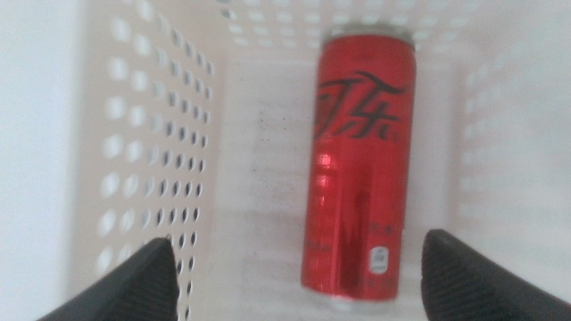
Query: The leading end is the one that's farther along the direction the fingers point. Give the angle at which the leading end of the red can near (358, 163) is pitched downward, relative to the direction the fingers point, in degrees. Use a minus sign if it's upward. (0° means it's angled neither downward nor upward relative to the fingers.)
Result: -64
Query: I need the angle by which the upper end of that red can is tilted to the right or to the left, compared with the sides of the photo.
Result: 4° right
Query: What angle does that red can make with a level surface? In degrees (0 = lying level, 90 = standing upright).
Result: 2°
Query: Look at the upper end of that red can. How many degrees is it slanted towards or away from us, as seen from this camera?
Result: 5° away
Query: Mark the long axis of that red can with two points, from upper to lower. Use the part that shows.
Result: (368, 25) and (349, 300)
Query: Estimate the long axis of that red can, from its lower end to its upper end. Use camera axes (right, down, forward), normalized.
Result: x=0.08, y=-0.99, z=0.08
